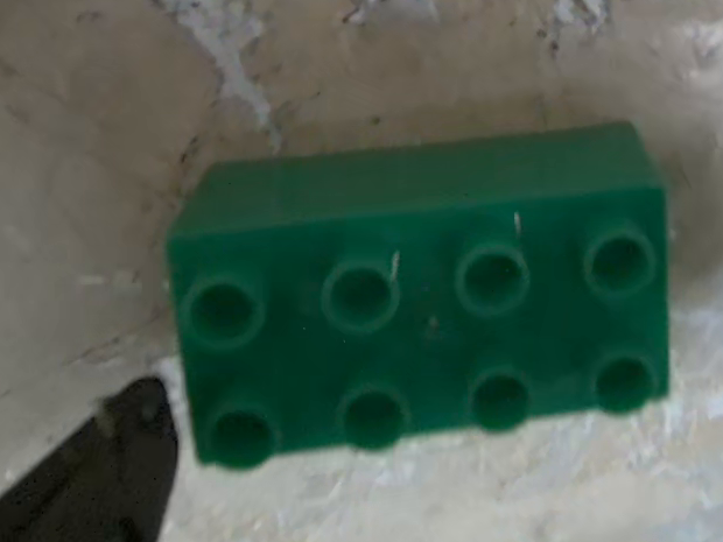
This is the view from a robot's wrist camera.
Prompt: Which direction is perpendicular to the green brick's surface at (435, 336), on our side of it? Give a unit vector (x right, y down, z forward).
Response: [-0.09, 0.42, -0.90]

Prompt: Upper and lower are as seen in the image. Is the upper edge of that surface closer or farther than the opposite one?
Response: Closer

